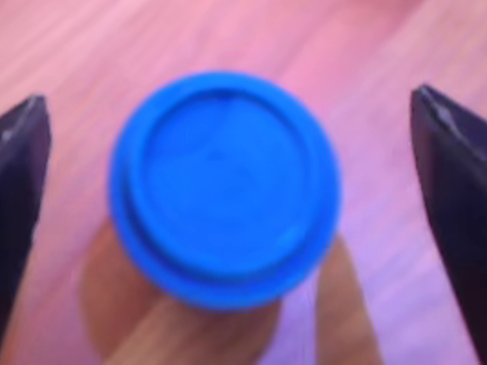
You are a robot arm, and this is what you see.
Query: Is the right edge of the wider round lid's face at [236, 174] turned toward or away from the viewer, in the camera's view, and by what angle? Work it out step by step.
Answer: Normal (right, down, forward): [0.06, -0.34, -0.94]
Result: 3° away
